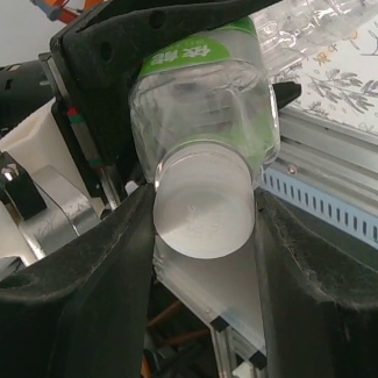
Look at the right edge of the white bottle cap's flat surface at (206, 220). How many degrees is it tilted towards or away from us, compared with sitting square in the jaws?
4° towards
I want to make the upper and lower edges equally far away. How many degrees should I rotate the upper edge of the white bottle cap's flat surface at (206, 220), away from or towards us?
turn it 28° away from us
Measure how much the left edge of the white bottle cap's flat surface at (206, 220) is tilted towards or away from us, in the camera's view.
5° away
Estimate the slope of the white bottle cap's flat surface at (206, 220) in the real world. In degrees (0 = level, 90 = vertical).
50°
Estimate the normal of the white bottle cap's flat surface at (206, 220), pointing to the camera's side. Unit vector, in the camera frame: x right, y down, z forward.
x=-0.11, y=0.40, z=-0.91
